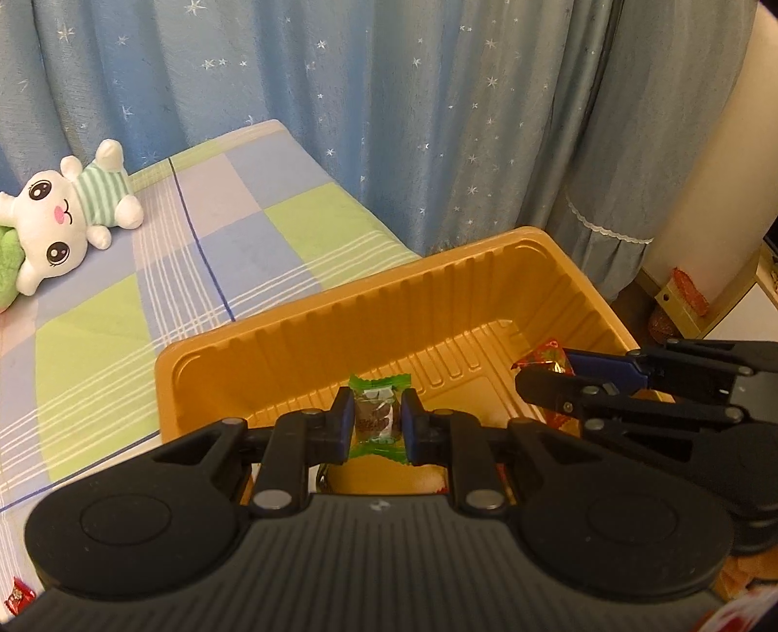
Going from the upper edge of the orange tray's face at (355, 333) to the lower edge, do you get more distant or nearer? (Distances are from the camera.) More distant
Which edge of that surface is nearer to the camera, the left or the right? The left edge
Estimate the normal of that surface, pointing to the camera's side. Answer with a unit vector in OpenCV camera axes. [0.40, 0.56, -0.73]
